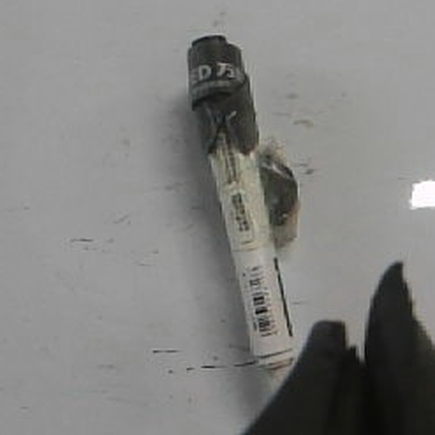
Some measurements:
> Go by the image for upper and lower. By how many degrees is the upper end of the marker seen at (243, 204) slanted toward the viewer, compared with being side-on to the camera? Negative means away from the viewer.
-1
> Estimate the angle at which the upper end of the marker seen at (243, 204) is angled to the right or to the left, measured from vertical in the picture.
13 degrees left
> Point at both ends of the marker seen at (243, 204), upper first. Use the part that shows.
(206, 36) and (280, 371)
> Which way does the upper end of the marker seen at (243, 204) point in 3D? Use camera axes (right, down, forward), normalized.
[-0.22, -0.98, 0.01]
